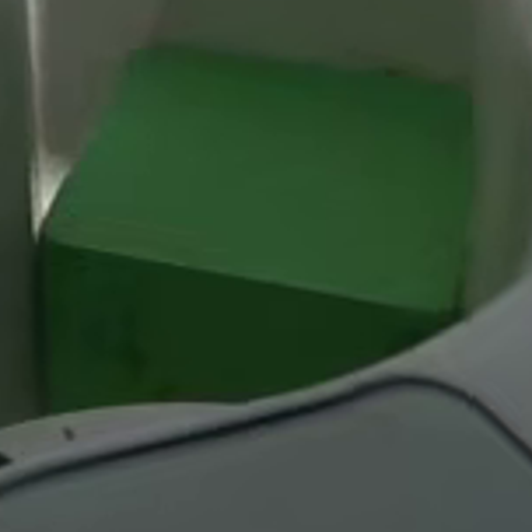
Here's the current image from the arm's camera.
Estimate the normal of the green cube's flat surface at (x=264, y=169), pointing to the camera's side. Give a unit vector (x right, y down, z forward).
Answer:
(0.06, -0.79, -0.61)
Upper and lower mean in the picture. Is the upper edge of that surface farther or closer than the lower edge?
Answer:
farther
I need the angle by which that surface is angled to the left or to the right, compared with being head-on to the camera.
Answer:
right by 6 degrees
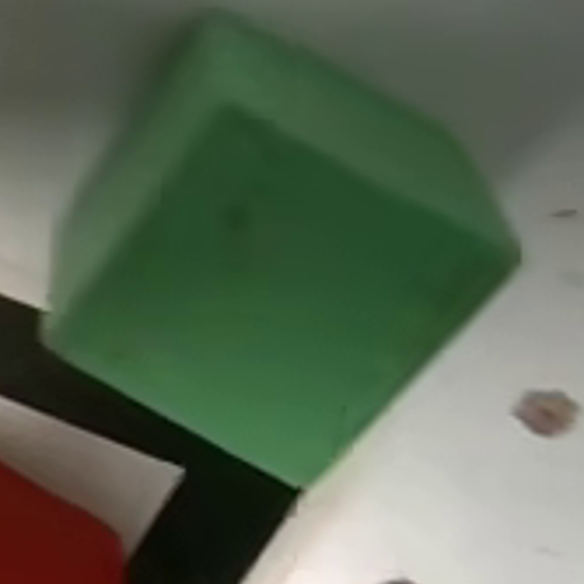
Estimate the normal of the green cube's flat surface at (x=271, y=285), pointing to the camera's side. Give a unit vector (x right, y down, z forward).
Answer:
(0.07, 0.44, -0.89)
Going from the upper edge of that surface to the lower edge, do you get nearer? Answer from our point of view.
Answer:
no
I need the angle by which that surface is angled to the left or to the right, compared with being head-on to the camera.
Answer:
right by 4 degrees
